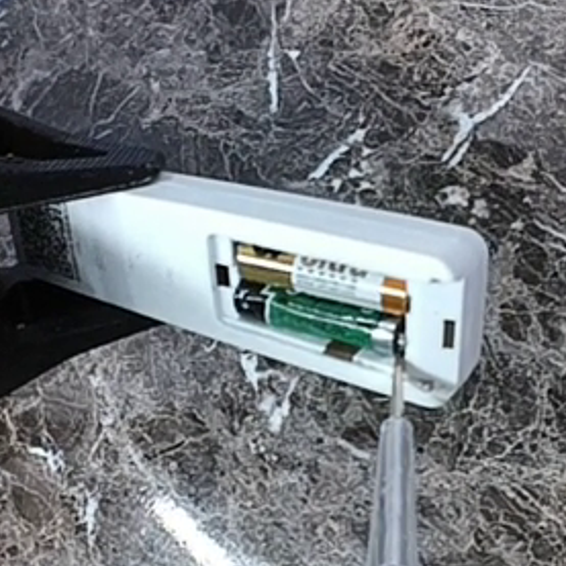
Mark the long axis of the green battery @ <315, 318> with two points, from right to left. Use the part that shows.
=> <397, 339> and <234, 297>
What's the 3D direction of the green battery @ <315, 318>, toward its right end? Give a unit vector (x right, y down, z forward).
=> [0.83, 0.20, -0.52]
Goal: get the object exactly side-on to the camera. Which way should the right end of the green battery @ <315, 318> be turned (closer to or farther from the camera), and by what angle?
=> Turn it farther from the camera by 29°.
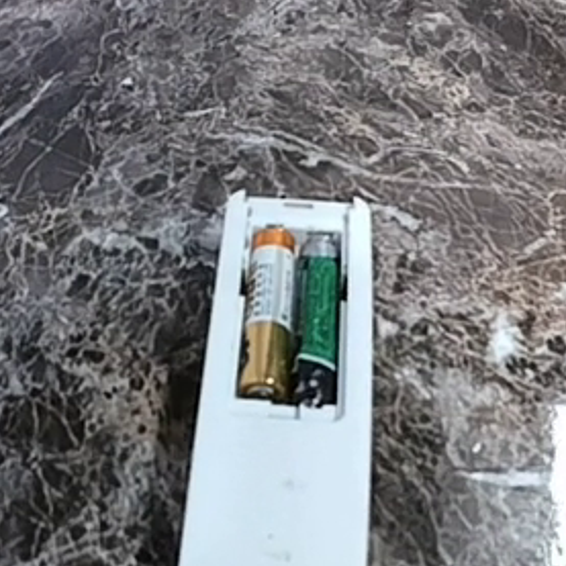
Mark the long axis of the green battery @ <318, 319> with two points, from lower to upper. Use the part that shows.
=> <315, 405> and <320, 233>
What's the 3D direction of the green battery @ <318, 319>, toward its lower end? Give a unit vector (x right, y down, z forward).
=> [-0.05, 0.81, -0.58]
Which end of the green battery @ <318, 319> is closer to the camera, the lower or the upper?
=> Lower.
